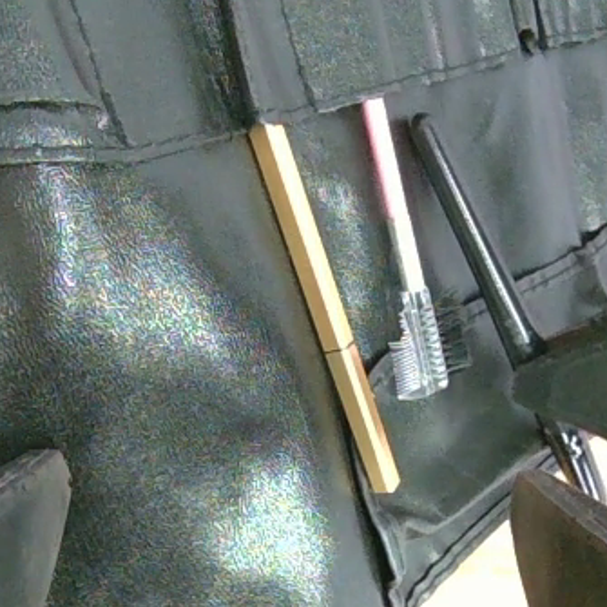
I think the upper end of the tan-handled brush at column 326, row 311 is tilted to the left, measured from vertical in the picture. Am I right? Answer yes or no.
yes
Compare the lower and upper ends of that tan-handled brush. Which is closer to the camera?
upper
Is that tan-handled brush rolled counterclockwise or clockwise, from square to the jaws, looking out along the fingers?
CCW
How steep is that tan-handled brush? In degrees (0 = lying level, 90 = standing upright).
2°
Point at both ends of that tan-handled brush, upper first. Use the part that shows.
column 262, row 124 and column 388, row 492
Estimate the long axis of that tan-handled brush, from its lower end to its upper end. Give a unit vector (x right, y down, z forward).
[-0.33, -0.93, -0.17]
